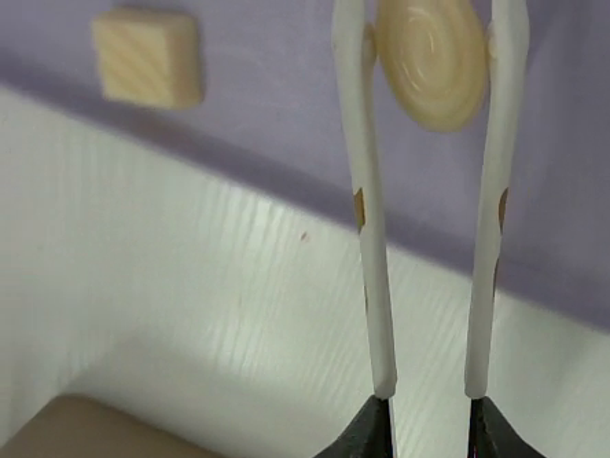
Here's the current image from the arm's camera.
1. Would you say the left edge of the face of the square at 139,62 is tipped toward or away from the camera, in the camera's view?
away
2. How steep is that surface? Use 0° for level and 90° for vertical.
8°
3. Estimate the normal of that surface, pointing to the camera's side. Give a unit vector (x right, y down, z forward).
[-0.19, 0.33, -0.92]
